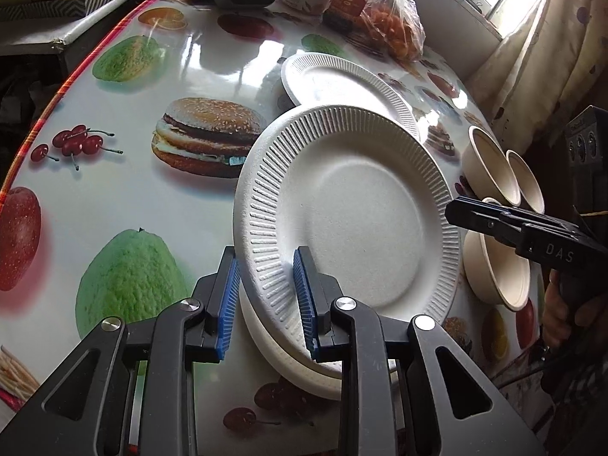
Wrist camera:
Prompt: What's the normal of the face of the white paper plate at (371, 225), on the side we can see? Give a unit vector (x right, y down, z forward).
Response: x=0.42, y=-0.23, z=-0.88

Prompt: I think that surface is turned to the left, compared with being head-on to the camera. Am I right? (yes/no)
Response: No.

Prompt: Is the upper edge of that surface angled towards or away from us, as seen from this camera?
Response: Away.

